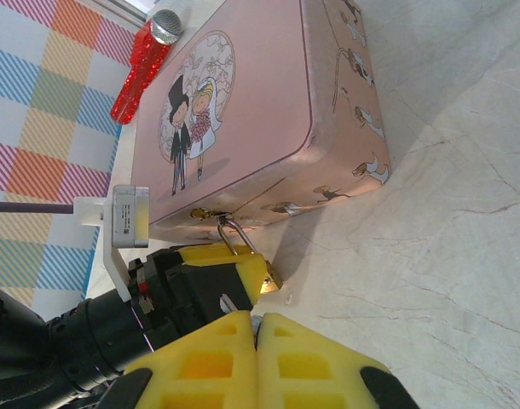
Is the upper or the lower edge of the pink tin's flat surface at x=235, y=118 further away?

Upper.

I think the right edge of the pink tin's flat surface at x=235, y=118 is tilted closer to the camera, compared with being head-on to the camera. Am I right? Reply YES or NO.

YES

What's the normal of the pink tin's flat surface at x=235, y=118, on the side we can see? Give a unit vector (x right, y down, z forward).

(-0.72, -0.20, -0.66)

